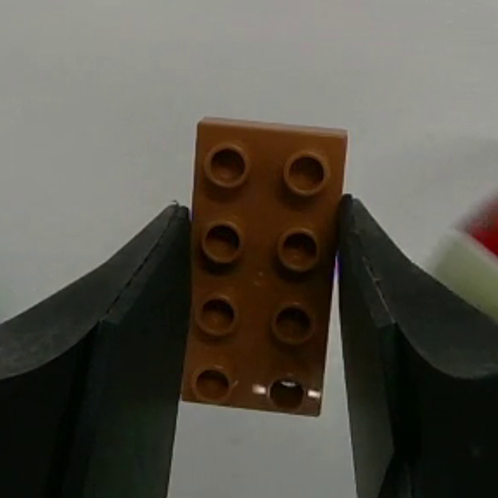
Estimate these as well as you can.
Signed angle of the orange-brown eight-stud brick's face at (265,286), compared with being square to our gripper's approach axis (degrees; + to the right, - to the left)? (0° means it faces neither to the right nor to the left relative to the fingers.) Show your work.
Normal (right, down, forward): (-0.04, 0.25, -0.97)
Fingers: (0.03, -0.87, 0.50)
Result: 2
